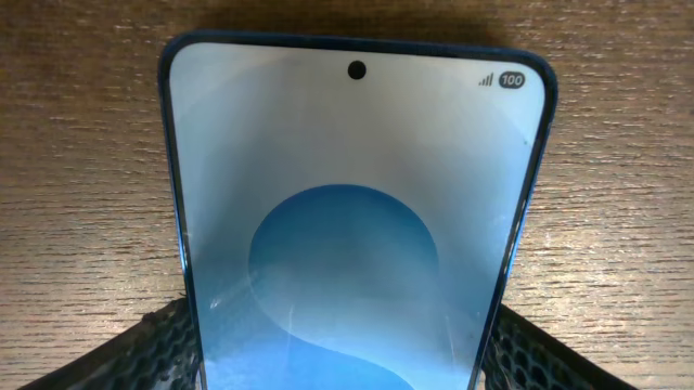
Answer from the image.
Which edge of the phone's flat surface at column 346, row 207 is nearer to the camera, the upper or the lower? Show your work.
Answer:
Normal (right, down, forward): [-0.02, 0.36, -0.93]
Result: Upper.
